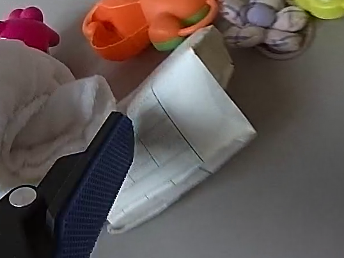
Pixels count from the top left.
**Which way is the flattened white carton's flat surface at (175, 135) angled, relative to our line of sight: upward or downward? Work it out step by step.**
Normal (right, down, forward): x=-0.38, y=0.22, z=-0.90
Result: downward

